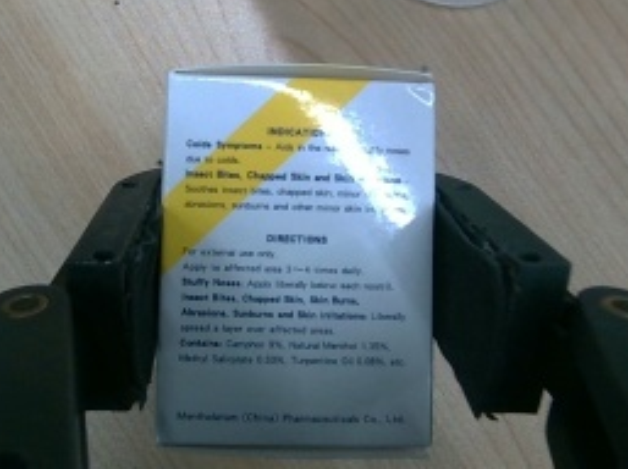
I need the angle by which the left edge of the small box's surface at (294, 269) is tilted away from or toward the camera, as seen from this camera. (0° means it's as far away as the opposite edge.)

6 degrees toward

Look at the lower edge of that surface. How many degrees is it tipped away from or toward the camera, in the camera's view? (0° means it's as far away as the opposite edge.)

5 degrees away

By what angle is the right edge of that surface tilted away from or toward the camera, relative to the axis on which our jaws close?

0 degrees

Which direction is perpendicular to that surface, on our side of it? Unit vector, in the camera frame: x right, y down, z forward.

[0.14, 0.02, -0.99]

